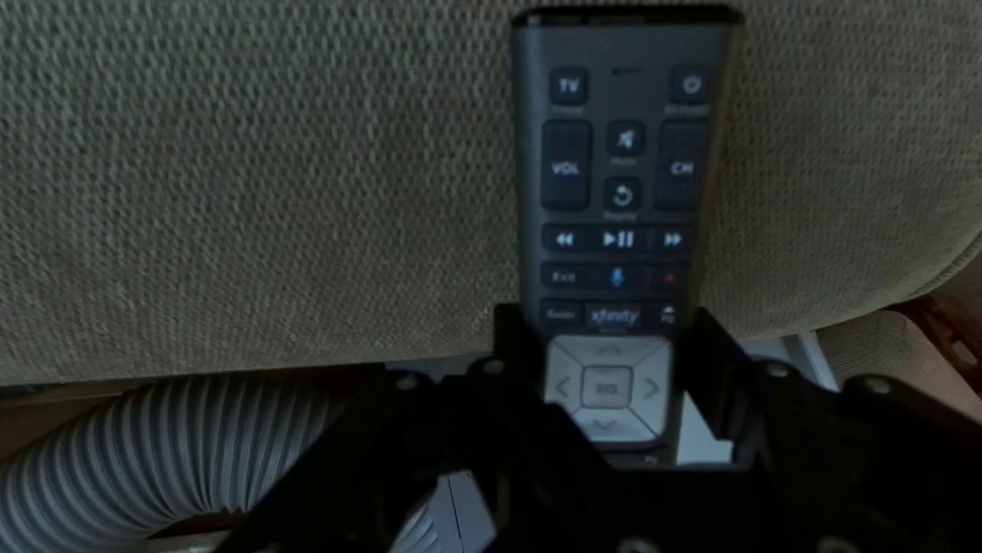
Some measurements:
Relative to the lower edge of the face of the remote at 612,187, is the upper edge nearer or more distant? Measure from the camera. Nearer.
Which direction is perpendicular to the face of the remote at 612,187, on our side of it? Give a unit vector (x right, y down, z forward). x=-0.05, y=0.45, z=-0.89
